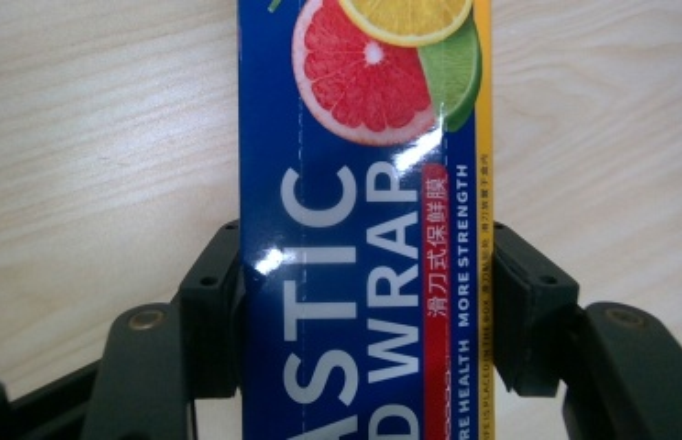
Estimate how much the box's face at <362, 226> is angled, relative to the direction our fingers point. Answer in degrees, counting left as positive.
-2
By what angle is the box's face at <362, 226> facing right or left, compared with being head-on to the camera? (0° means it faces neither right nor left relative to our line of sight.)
Right by 8°
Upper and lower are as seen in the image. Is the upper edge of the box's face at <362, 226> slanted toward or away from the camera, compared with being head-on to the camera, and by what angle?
Toward by 1°
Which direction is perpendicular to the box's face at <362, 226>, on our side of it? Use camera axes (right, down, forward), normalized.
[0.08, -0.01, -1.00]
